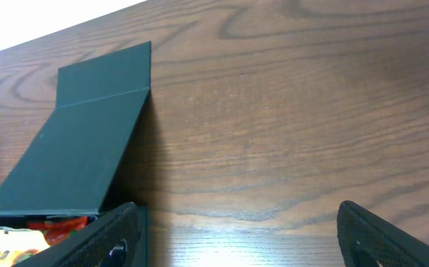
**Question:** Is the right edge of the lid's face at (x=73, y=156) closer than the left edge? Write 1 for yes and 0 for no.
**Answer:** 1

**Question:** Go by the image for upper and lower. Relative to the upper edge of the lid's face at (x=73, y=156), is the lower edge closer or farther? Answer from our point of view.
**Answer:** Closer

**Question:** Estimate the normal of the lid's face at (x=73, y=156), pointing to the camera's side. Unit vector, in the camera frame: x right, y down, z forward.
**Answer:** [-0.40, -0.56, -0.73]

